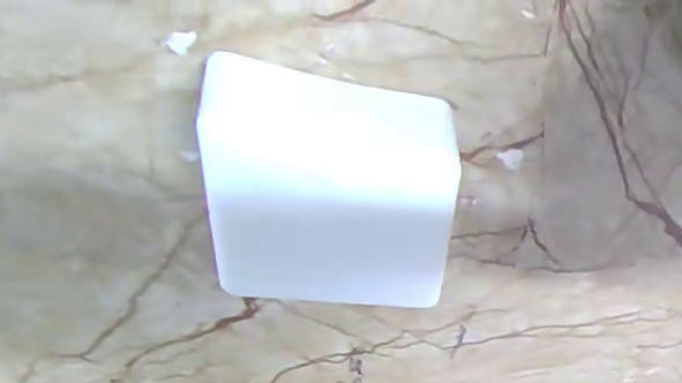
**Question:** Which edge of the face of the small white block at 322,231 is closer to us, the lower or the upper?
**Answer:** Upper.

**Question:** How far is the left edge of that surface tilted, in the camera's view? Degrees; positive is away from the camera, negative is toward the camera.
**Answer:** 0

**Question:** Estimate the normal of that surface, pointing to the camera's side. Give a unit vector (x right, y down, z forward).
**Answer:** (0.00, 0.59, -0.80)

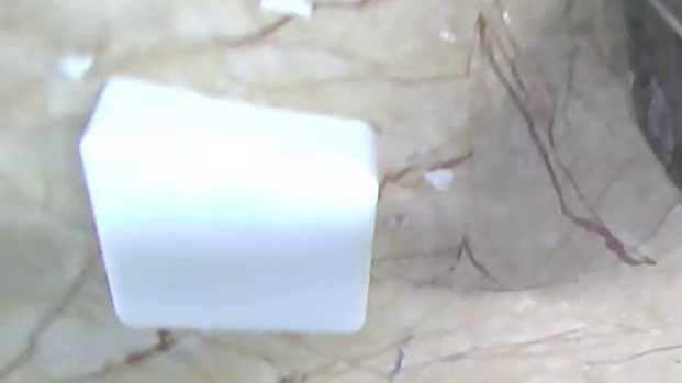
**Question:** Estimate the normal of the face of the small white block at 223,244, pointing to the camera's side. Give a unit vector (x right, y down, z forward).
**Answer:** (0.00, 0.53, -0.85)

